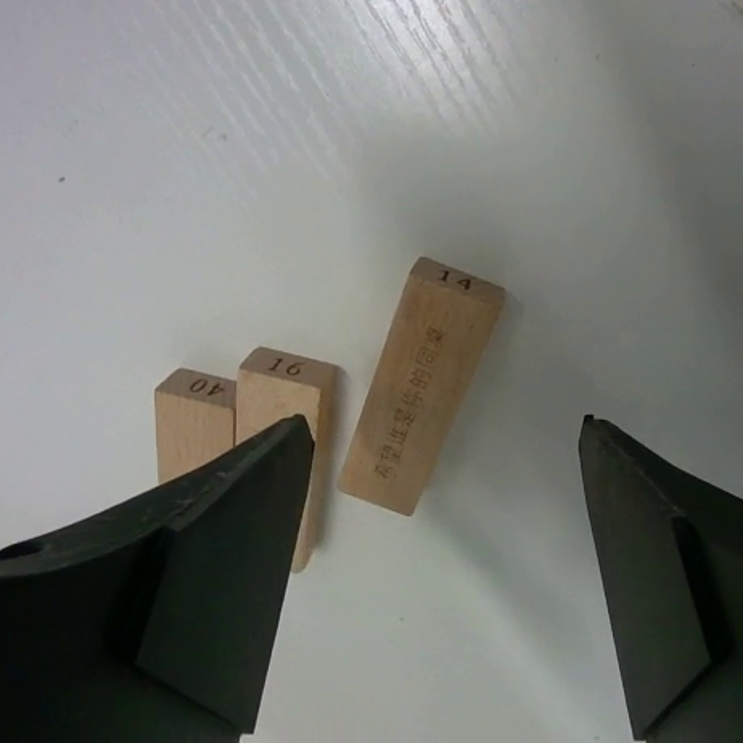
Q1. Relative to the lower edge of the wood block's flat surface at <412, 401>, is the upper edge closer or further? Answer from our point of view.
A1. Closer

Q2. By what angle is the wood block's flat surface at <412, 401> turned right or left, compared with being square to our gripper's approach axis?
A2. Left by 8 deg

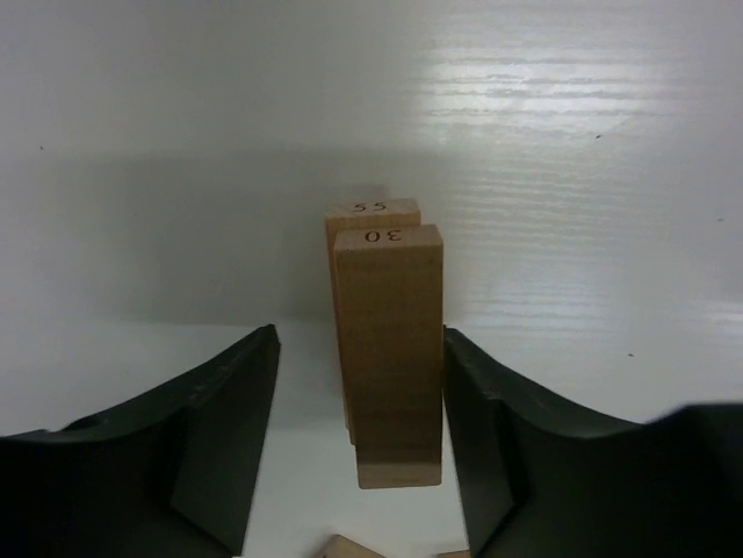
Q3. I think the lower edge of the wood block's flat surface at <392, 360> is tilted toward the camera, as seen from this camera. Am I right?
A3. No

